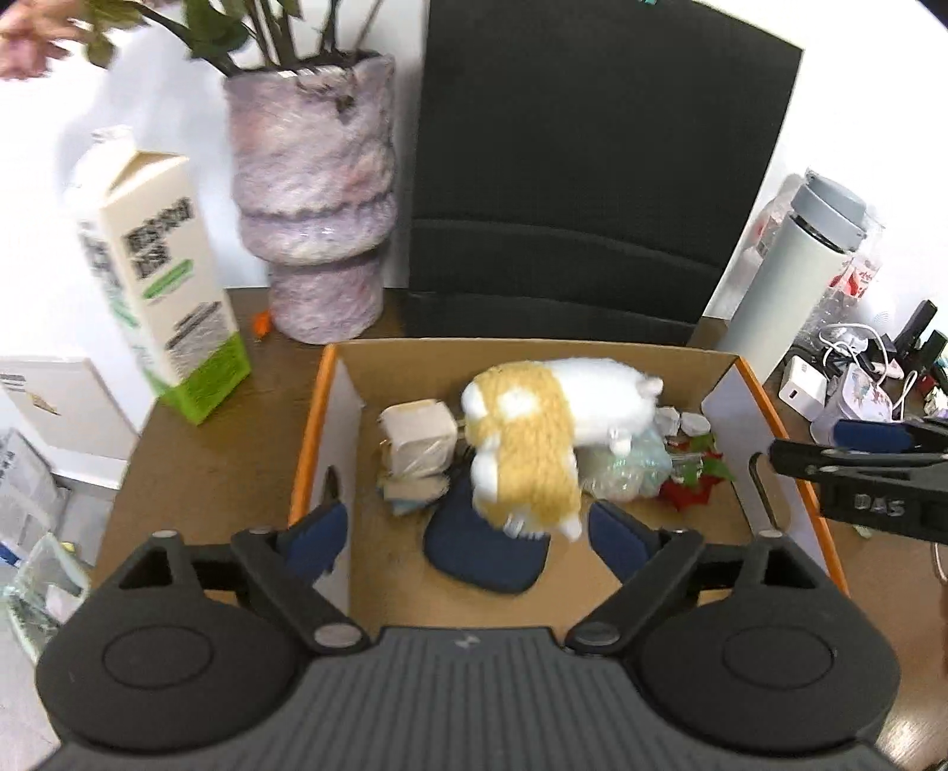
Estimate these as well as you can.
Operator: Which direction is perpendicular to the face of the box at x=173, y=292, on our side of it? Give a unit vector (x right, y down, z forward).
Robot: x=0.89, y=0.38, z=-0.24
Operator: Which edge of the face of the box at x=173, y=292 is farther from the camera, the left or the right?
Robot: The right edge
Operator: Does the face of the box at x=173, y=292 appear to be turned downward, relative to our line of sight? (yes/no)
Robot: Yes
